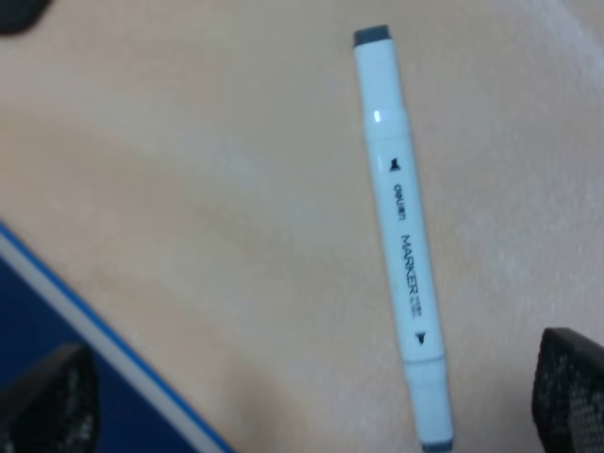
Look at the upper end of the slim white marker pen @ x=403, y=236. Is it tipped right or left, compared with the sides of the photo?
left
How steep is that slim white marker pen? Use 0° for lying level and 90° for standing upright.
2°
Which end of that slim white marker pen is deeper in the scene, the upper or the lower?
the lower end
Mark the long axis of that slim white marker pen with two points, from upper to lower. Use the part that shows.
x=369, y=28 and x=440, y=451
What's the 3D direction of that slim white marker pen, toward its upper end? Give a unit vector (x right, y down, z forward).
x=-0.19, y=-0.97, z=-0.13
